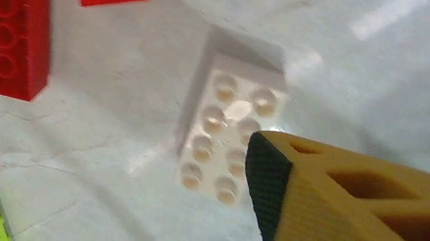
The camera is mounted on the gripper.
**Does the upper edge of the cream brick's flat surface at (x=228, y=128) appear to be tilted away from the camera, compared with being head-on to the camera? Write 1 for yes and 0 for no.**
0

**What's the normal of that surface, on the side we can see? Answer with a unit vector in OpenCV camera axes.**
(-0.12, 0.49, -0.87)

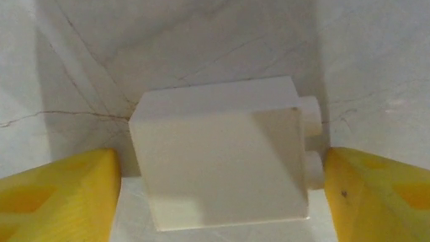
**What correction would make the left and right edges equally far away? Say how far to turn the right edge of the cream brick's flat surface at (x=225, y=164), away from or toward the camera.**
0 deg

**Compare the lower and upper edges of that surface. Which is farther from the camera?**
lower

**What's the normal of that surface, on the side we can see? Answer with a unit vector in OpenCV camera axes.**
(-0.03, 0.52, -0.85)

